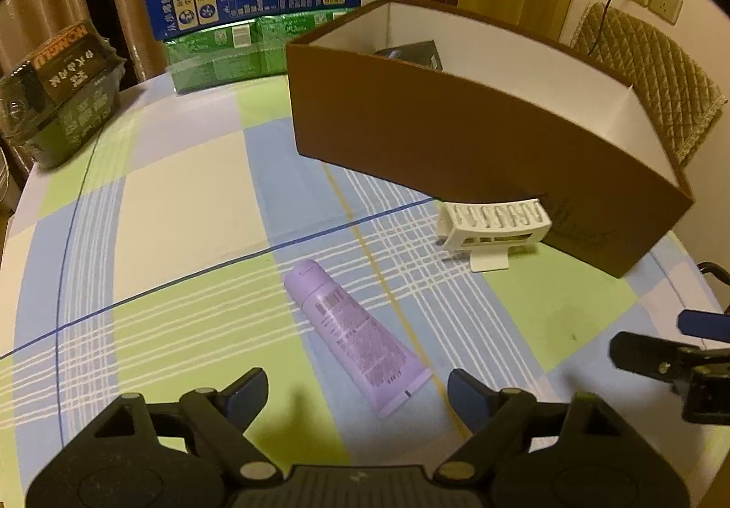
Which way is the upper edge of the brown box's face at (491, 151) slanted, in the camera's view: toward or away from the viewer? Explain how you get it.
Normal (right, down, forward): [-0.40, 0.75, -0.53]
Result: Toward the viewer
